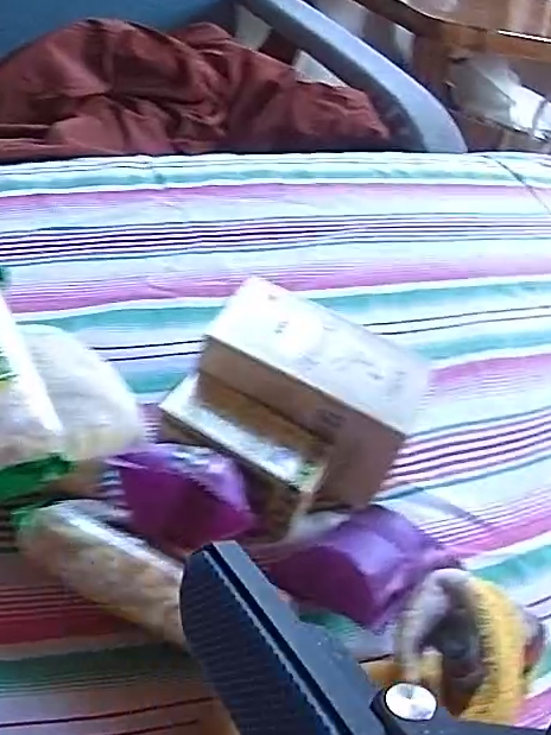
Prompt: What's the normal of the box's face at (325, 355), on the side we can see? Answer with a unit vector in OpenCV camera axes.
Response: [0.24, -0.72, -0.66]

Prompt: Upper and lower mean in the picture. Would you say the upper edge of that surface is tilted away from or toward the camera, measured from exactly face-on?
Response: Away.

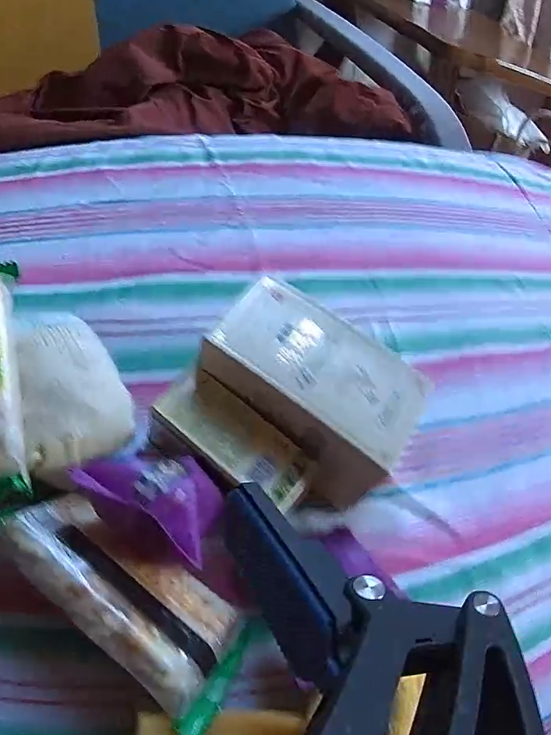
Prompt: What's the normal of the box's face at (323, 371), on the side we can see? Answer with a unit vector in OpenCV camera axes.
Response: [0.22, -0.53, -0.81]

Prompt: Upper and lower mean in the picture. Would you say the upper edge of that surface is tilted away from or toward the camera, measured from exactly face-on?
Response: Away.

